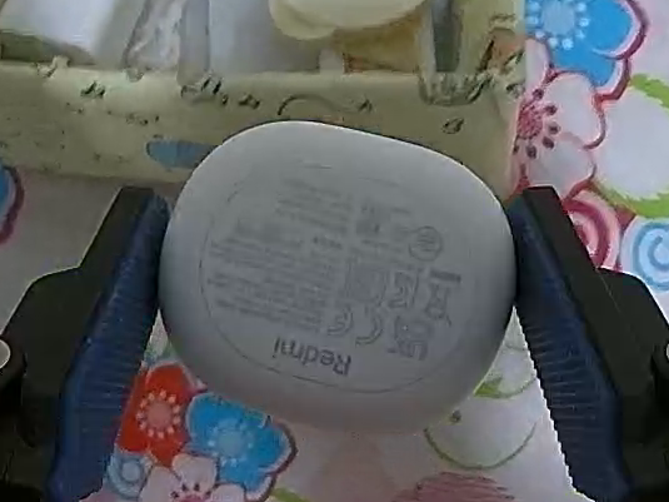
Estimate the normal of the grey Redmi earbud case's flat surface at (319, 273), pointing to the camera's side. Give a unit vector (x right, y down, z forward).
x=-0.09, y=-0.06, z=-0.99
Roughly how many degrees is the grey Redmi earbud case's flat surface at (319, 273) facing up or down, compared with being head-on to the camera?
2° up
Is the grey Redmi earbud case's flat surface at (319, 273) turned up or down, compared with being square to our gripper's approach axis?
up
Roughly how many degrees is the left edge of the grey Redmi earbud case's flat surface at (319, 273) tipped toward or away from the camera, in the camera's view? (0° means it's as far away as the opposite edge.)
6° away from the camera
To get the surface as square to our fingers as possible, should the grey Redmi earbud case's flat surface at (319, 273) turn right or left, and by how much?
turn it 6° right
